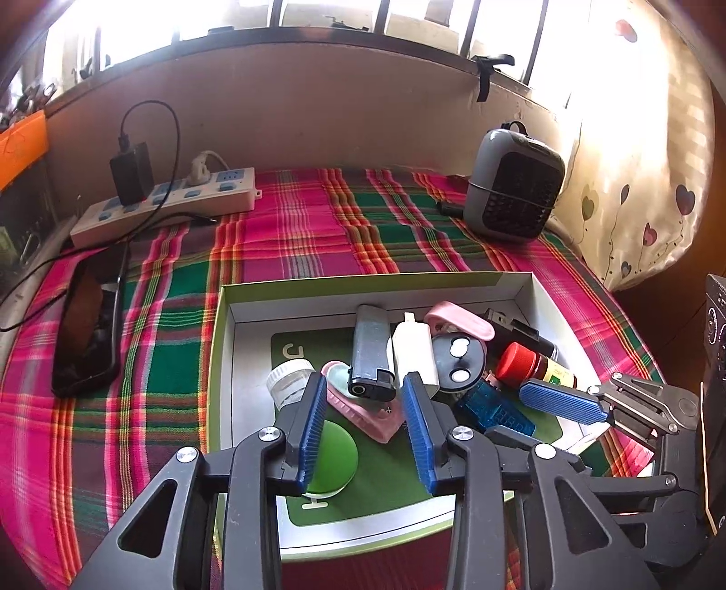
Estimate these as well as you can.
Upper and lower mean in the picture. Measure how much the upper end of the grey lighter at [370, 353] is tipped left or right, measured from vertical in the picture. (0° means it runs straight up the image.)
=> 0°
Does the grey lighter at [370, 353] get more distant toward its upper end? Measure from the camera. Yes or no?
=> Yes
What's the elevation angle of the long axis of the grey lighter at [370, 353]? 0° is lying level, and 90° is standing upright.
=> 17°
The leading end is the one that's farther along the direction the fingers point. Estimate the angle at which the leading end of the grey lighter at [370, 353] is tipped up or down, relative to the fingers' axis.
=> 15° up
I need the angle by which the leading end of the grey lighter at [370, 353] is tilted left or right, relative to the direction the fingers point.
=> 2° right
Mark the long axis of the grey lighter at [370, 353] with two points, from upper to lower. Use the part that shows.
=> [370, 304] and [370, 402]
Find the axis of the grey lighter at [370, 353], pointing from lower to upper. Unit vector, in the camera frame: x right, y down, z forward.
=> (0.02, -0.47, 0.88)
